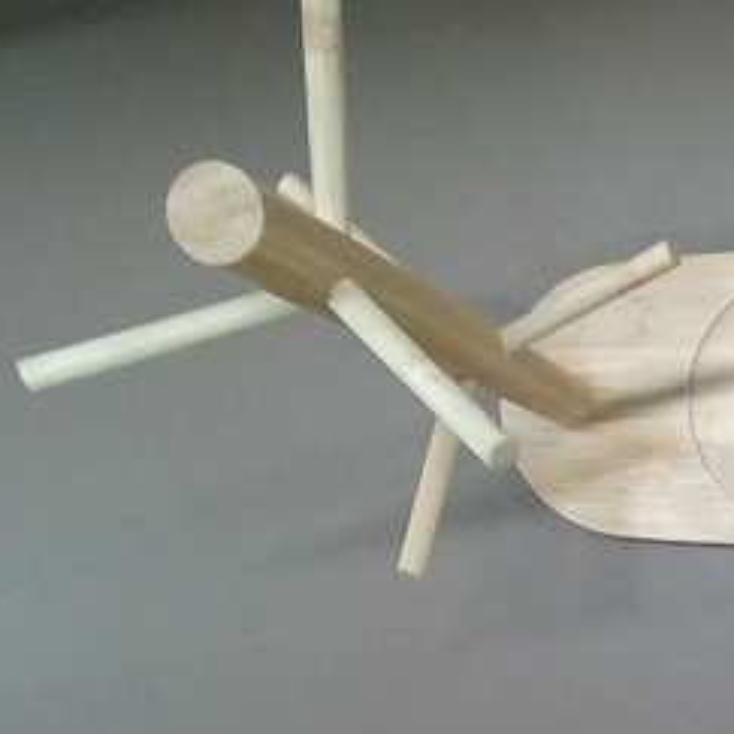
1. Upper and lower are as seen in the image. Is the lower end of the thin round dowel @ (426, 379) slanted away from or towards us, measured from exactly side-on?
Towards us.
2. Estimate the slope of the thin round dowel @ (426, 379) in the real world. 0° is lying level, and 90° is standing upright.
18 degrees.
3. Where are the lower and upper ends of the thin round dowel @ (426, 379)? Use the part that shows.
(510, 465) and (334, 287)
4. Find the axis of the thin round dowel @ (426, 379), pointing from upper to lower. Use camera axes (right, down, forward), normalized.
x=0.50, y=0.53, z=-0.68
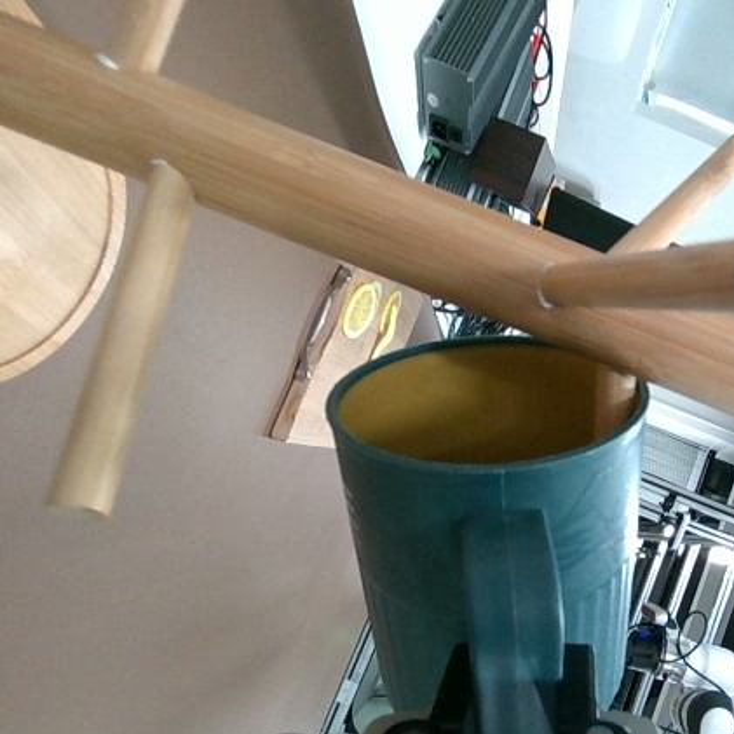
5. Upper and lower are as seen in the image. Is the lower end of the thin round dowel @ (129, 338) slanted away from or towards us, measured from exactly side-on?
Towards us.
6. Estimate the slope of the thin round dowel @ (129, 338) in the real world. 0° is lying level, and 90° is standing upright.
17 degrees.
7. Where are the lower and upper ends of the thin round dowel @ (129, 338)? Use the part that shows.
(77, 511) and (180, 170)
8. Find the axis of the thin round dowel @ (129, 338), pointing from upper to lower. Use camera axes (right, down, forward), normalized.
x=-0.14, y=0.90, z=-0.42
